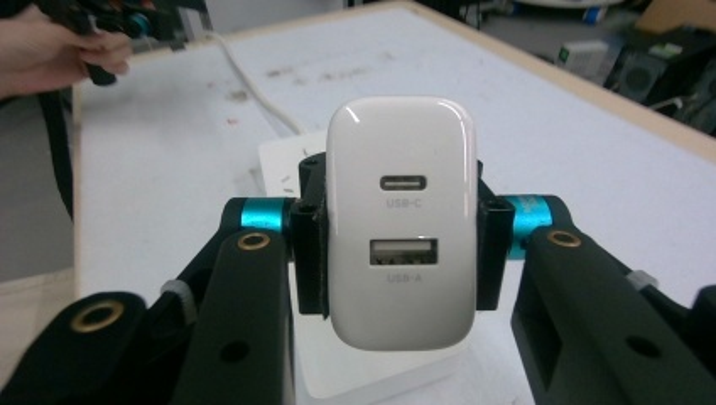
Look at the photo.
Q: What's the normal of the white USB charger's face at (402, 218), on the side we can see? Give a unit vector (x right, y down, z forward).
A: (-0.05, 0.01, -1.00)
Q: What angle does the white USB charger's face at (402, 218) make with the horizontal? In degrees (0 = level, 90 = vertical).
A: 45°
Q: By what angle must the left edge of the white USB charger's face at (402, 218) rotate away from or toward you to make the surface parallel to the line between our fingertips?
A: turn it 3° toward me
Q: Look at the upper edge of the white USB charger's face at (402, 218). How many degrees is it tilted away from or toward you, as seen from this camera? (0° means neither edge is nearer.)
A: 3° toward
